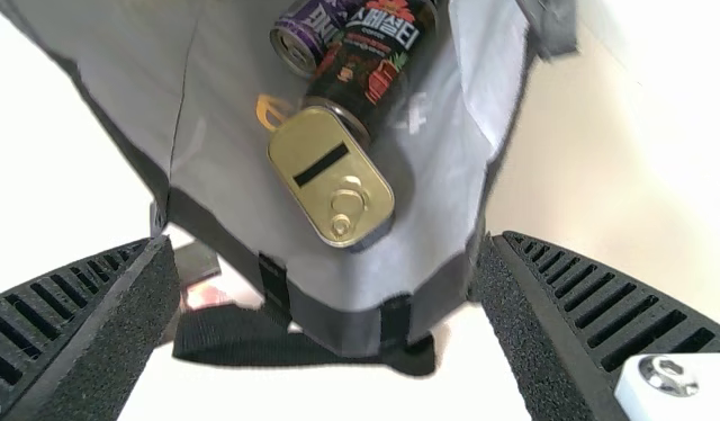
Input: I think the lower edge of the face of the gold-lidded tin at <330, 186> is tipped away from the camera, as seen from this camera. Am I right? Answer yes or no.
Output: no
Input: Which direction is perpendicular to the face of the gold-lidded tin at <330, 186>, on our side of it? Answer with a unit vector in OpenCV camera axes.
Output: (-0.12, -0.27, -0.95)
